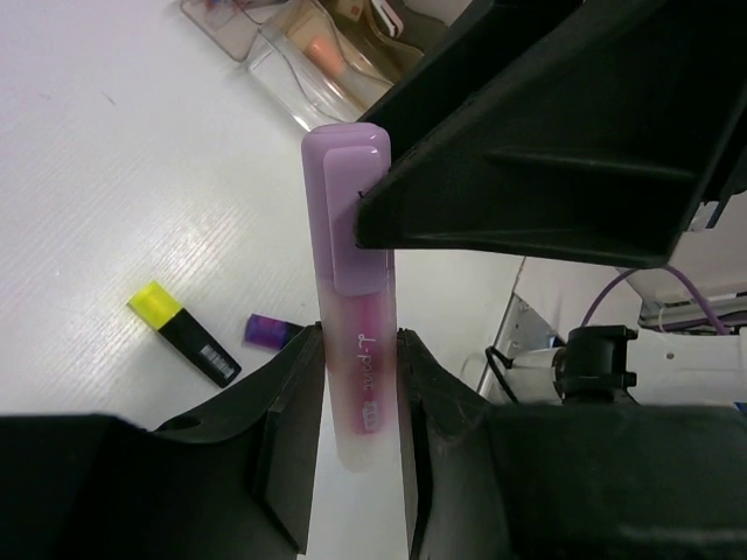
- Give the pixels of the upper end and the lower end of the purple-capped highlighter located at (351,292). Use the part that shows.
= (331,124) and (371,462)
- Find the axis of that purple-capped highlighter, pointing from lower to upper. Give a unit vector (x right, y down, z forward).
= x=-0.08, y=-0.86, z=-0.50
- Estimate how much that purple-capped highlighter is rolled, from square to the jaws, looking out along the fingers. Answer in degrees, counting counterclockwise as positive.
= 4
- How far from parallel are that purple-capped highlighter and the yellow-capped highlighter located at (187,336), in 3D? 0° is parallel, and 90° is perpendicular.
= 37°.
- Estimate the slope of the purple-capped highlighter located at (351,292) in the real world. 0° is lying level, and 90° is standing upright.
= 33°.
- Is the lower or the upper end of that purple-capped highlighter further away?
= Lower.
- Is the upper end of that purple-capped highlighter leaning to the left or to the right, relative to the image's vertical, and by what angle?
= Left by 7°.
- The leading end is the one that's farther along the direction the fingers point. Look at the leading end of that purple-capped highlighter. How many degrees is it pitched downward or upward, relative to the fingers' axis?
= Up by 70°.
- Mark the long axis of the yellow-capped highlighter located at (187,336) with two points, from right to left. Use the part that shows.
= (233,379) and (138,291)
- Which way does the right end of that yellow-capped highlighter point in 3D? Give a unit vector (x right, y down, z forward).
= x=0.65, y=0.72, z=0.25
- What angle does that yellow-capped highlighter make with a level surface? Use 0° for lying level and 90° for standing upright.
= 1°.
